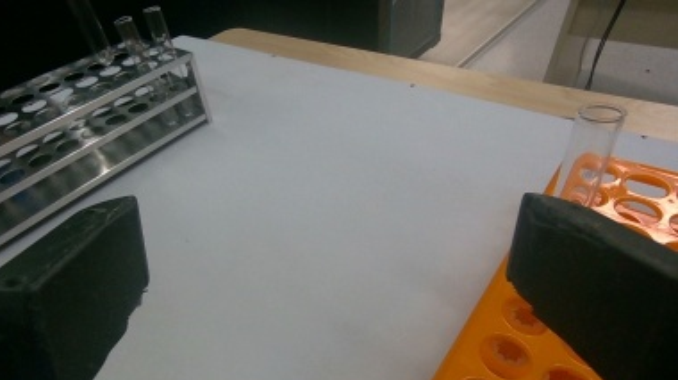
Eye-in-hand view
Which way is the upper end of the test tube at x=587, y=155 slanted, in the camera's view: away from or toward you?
toward

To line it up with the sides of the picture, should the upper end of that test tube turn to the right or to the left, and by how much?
turn it 17° left

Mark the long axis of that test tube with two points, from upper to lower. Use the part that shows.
x=603, y=105 and x=573, y=203

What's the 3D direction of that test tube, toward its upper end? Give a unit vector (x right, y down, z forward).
(-0.14, -0.79, -0.59)

